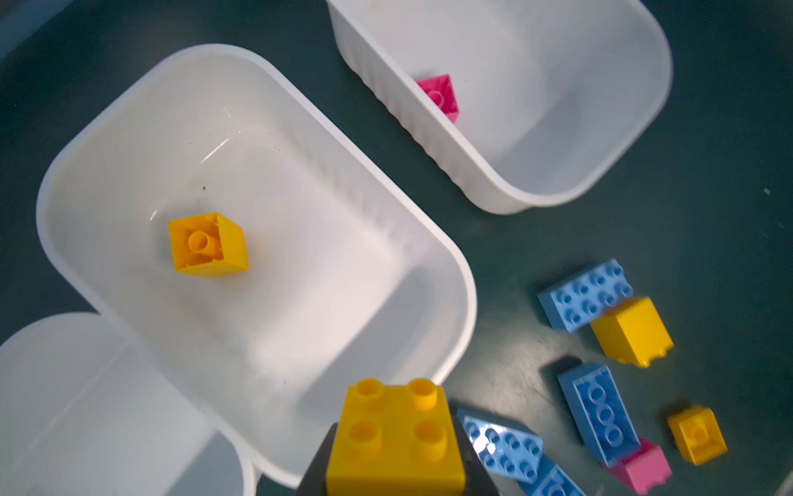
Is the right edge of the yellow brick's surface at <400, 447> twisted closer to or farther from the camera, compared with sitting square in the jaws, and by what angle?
0°
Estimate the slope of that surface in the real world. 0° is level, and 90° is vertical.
66°
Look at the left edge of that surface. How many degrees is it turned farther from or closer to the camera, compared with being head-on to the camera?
closer to the camera by 1°
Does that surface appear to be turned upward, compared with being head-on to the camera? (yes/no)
yes
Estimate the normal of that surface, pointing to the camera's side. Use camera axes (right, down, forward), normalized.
(0.01, -0.96, -0.28)
